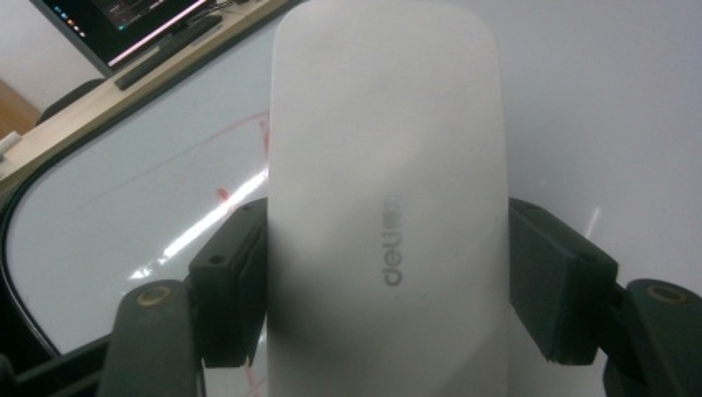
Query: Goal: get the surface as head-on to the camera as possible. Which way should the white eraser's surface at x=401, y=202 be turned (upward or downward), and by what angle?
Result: Turn it 6 degrees down.
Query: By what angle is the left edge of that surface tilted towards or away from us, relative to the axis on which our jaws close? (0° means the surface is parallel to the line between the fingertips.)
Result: 2 degrees towards.
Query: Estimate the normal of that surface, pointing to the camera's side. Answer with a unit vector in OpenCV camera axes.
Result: (0.04, -0.11, -0.99)
